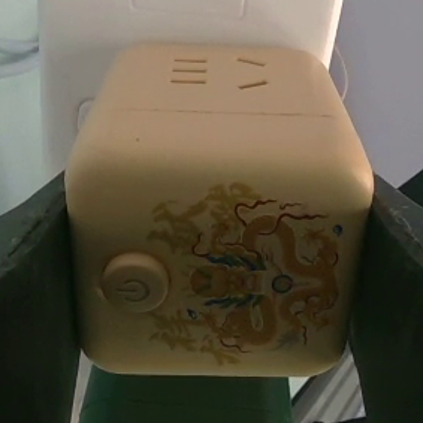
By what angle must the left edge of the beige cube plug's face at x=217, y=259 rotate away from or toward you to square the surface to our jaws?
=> turn it 1 degree away from me
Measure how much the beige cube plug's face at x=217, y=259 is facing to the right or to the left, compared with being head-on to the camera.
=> 0 degrees
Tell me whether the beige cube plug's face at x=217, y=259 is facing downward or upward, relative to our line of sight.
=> down
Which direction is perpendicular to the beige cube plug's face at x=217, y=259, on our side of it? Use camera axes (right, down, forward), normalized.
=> (-0.01, 0.48, -0.88)
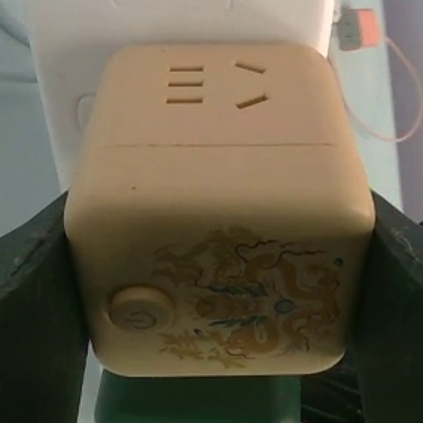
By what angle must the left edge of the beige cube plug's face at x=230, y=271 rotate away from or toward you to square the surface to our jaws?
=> turn it 1 degree away from me
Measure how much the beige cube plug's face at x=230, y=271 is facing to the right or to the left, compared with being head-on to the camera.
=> 2 degrees right
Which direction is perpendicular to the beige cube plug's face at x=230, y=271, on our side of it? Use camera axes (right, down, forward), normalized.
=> (-0.01, 0.59, -0.81)
